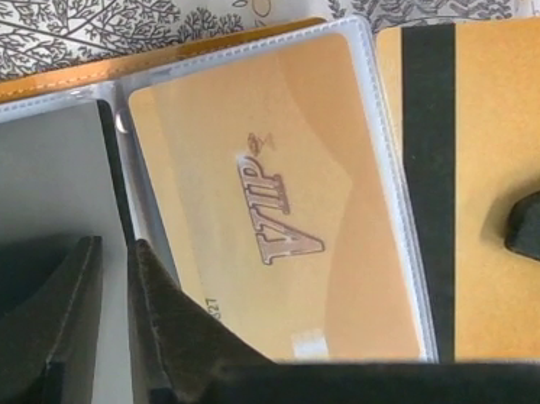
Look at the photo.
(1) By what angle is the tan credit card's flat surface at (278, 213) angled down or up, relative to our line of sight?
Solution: down by 3 degrees
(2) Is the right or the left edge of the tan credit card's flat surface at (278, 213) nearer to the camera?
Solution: left
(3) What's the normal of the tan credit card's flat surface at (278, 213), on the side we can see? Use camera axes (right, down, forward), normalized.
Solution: x=0.40, y=0.04, z=-0.92
